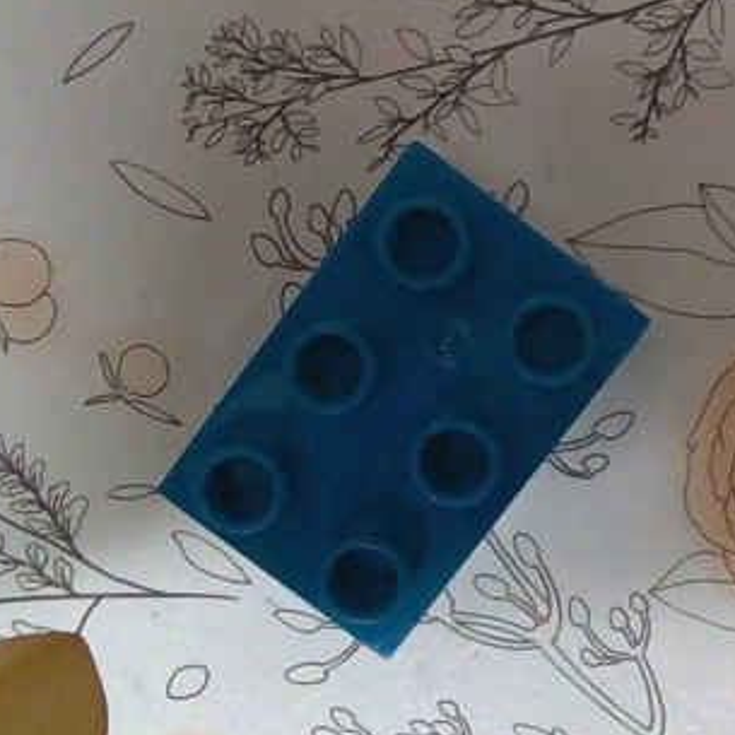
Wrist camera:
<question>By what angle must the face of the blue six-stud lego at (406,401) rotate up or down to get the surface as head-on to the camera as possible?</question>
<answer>Turn it 10 degrees up.</answer>
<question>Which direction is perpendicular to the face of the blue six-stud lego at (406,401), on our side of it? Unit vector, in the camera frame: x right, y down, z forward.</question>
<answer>(-0.20, 0.13, -0.97)</answer>
